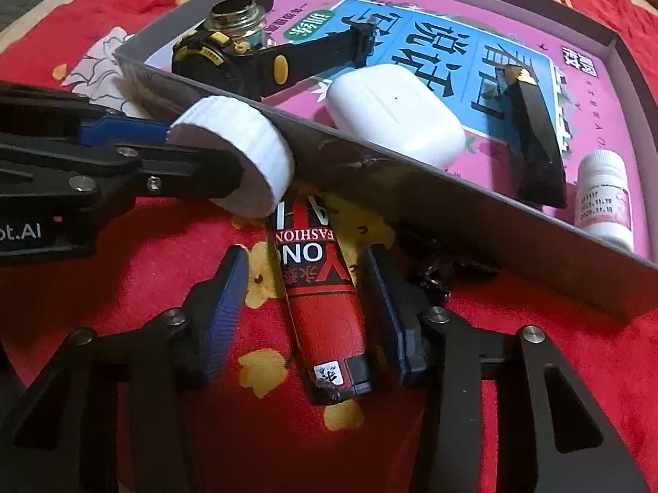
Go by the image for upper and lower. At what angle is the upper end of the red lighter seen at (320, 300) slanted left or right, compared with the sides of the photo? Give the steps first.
Ends: upper (293, 198); lower (348, 400)
Result: 15 degrees left
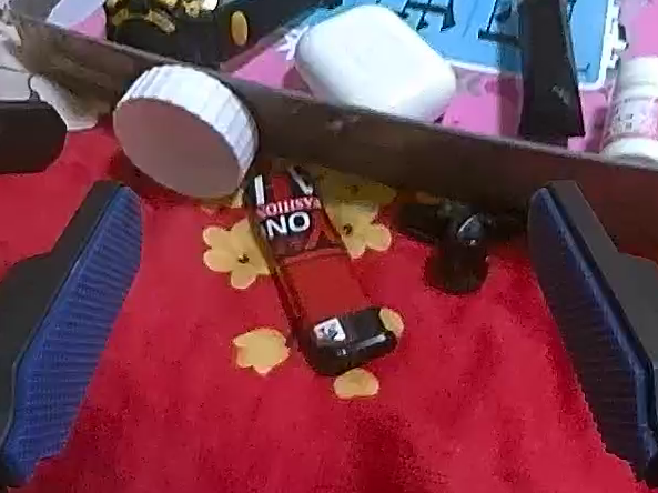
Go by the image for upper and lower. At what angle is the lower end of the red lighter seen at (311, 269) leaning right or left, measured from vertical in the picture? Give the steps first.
Ends: lower (353, 368); upper (271, 168)
Result: 22 degrees right
